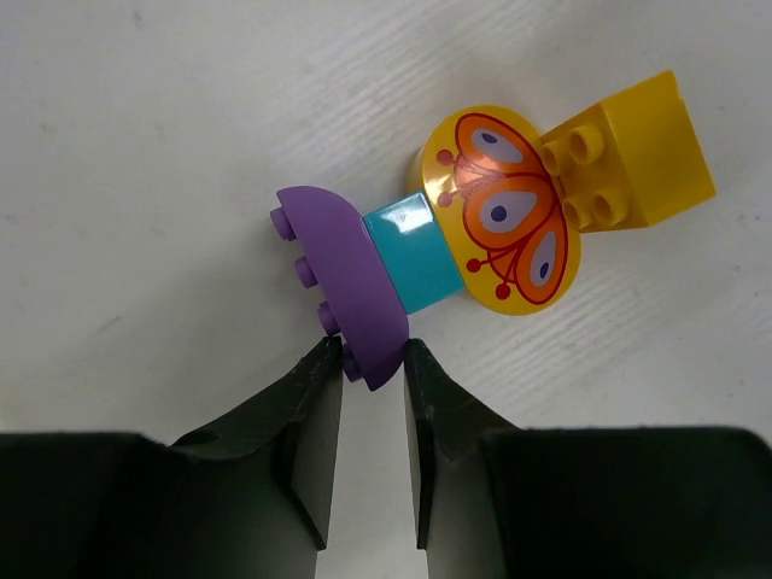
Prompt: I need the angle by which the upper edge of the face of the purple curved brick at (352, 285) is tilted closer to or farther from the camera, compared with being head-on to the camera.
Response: 1 deg closer

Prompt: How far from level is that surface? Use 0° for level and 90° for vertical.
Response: 9 deg

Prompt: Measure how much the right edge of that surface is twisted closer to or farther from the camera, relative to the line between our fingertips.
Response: 6 deg farther

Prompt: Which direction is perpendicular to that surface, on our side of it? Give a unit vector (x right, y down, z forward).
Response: [0.10, 0.03, -0.99]

